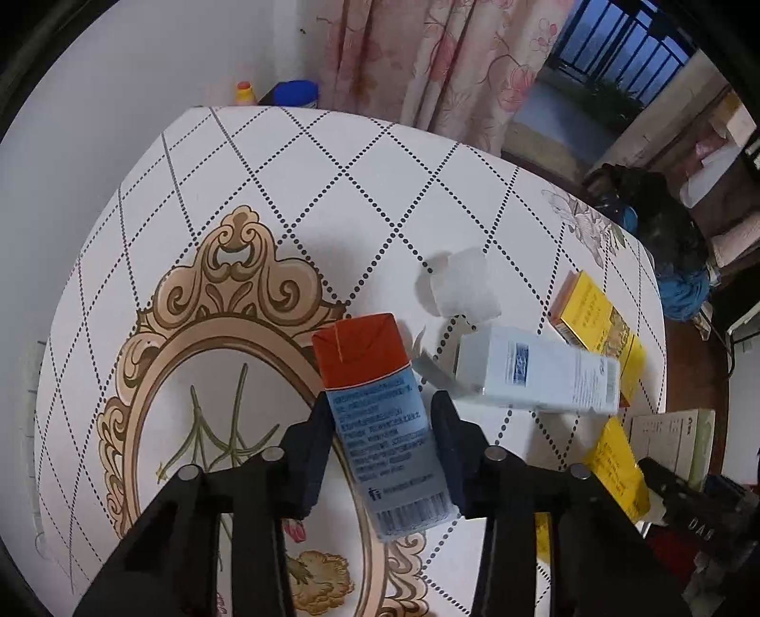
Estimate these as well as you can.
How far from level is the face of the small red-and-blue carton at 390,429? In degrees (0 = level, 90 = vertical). 8°
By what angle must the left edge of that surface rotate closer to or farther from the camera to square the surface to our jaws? 0°
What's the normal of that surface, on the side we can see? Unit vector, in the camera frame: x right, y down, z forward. (0.00, -0.27, -0.96)
